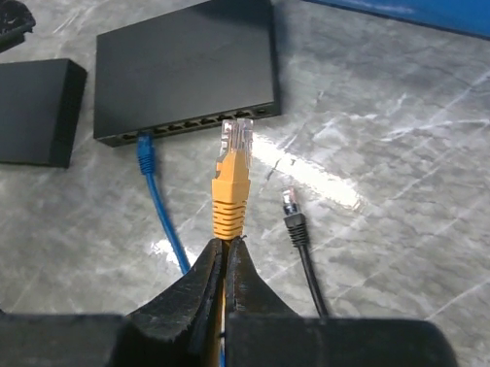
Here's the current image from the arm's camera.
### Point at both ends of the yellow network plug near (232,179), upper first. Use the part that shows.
(238,117) and (226,240)

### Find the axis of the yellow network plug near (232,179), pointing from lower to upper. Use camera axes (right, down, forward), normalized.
(0.10, -0.99, -0.11)

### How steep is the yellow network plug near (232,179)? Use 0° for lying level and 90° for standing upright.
17°

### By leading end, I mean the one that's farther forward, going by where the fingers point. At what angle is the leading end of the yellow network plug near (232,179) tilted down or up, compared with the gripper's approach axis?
Up by 49°

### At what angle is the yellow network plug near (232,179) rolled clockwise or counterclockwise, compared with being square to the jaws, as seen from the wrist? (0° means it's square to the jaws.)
Clockwise by 8°

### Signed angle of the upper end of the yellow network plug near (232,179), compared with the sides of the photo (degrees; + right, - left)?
6

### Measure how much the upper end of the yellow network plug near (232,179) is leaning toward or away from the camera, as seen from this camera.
Toward by 6°

